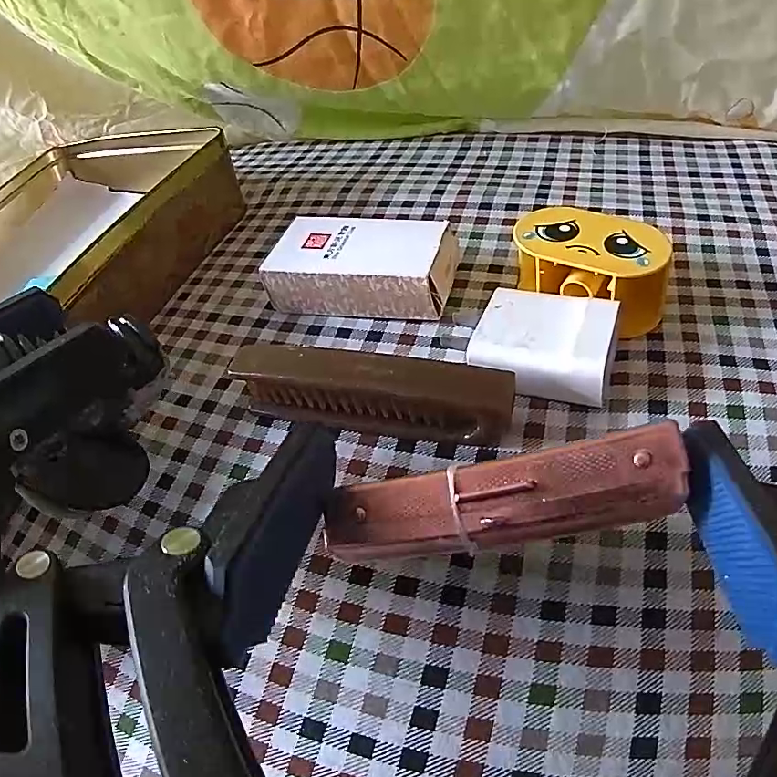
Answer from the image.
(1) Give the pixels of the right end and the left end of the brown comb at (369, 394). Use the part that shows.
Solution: (512, 413) and (228, 368)
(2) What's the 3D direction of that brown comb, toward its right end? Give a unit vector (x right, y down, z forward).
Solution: (0.93, 0.13, -0.34)
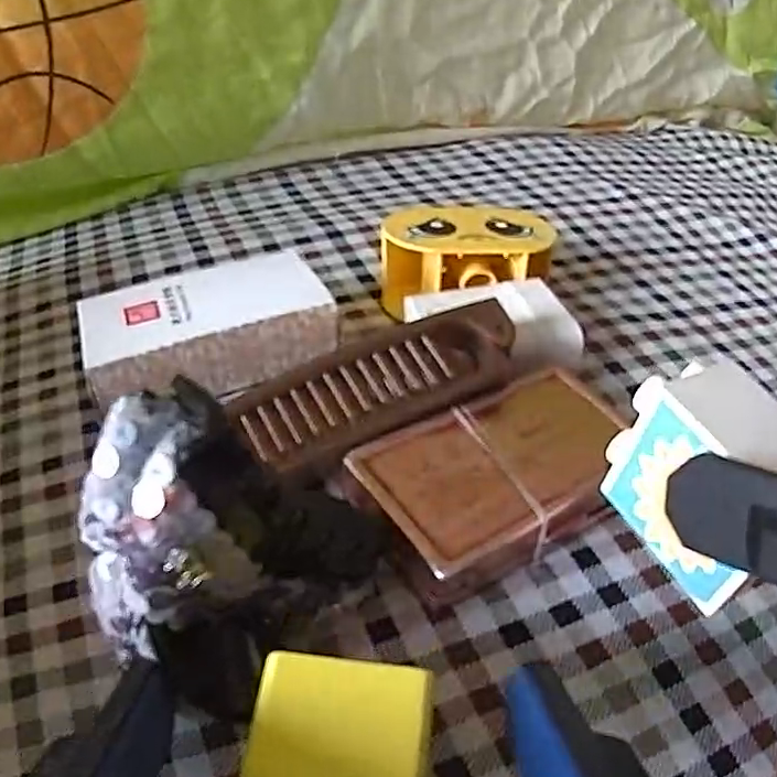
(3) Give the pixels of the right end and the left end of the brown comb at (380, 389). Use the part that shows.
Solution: (514, 326) and (248, 454)
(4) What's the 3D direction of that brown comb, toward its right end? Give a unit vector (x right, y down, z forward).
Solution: (0.85, -0.41, 0.32)
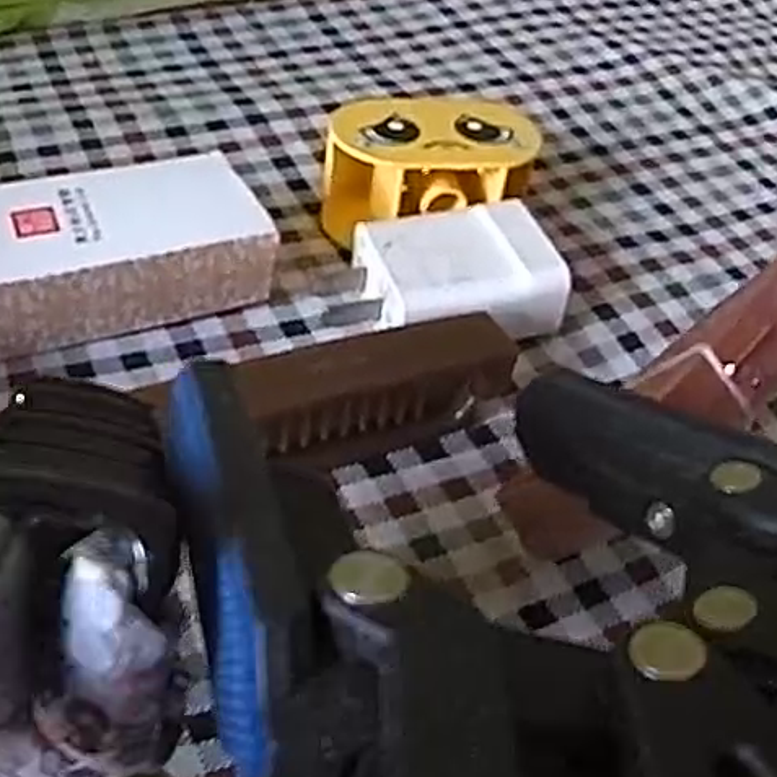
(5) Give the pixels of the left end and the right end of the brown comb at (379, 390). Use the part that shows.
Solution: (241, 427) and (515, 349)
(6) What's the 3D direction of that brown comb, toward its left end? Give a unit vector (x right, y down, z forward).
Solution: (-0.87, 0.23, -0.44)
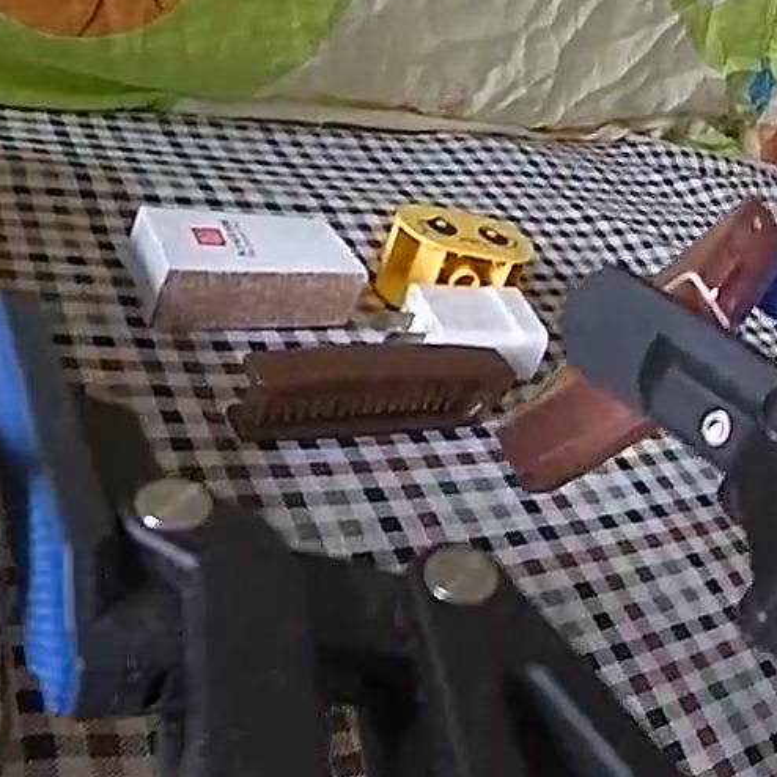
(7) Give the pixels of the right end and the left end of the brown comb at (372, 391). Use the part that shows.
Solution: (515, 376) and (228, 401)
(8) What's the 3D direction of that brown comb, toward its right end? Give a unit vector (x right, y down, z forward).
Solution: (0.84, -0.05, 0.53)
